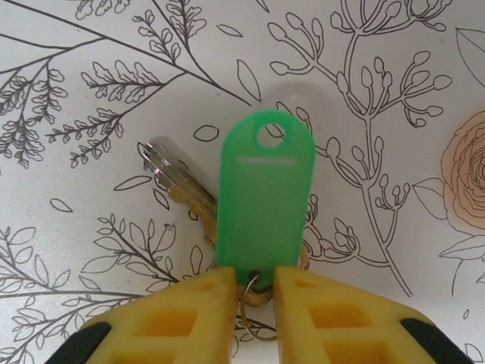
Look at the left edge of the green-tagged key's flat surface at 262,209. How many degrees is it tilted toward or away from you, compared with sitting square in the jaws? 5 deg toward
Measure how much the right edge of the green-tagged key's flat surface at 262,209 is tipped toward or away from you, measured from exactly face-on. 8 deg away
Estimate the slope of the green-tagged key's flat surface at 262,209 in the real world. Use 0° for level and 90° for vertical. 11 deg
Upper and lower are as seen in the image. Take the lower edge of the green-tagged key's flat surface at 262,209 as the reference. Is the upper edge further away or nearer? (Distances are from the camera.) nearer
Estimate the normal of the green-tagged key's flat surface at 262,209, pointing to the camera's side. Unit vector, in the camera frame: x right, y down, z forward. (0.07, 0.38, -0.92)
